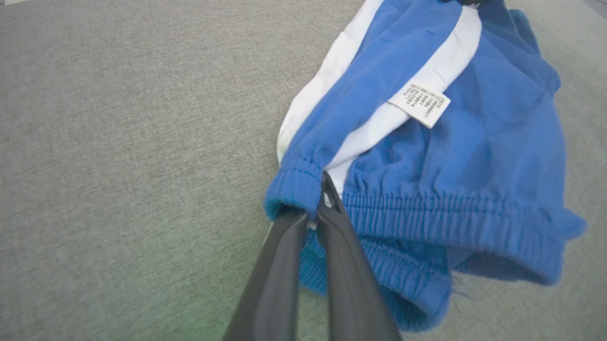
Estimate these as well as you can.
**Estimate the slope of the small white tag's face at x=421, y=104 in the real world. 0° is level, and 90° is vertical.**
8 degrees.

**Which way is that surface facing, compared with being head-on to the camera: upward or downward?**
Upward.

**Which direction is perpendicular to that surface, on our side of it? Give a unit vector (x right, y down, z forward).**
[0.02, -0.44, -0.90]

